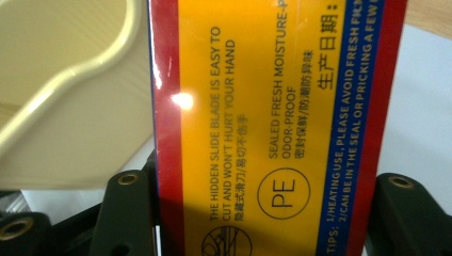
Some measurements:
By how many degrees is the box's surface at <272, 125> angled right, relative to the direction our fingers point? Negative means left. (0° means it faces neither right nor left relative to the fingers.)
-1
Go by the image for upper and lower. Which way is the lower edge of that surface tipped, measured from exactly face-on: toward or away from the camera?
Away from the camera
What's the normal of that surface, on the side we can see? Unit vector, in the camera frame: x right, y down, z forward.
(0.00, 0.23, -0.97)
